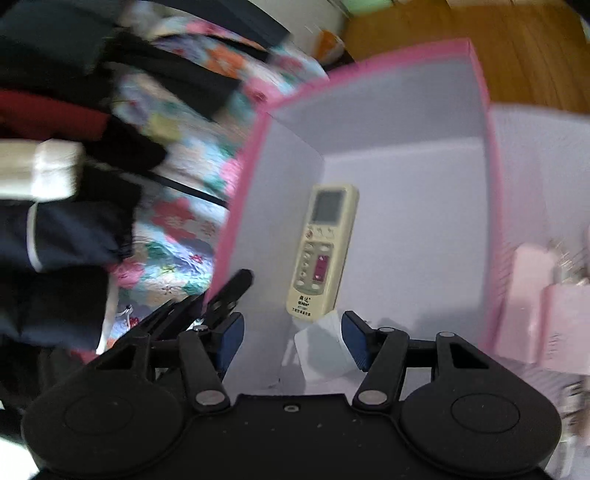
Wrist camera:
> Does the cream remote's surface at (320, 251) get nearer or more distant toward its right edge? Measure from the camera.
nearer
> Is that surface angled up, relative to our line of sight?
yes
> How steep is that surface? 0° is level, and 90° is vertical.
3°
